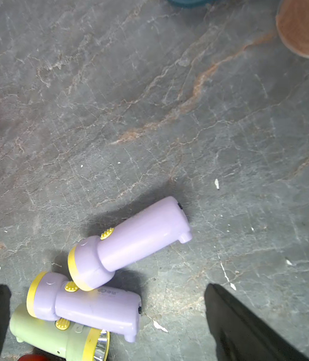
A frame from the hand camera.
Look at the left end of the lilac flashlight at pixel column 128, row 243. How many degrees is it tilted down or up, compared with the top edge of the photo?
30 deg down.
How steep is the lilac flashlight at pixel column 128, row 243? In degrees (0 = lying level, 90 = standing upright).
4 deg.
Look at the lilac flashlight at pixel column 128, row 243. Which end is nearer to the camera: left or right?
The right end.
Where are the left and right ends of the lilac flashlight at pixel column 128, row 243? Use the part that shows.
column 71, row 276 and column 183, row 212
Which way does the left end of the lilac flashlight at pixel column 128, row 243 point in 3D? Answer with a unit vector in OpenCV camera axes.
[-0.85, 0.52, 0.08]
